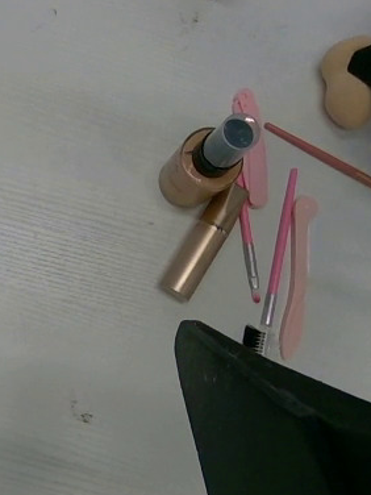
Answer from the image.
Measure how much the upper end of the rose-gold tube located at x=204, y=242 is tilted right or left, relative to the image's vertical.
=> 31° right.
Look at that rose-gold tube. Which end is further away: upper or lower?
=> Upper.
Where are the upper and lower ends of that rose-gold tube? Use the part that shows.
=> x=238, y=185 and x=171, y=295
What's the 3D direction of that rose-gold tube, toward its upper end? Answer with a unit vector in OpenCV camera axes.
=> [0.50, -0.84, 0.22]
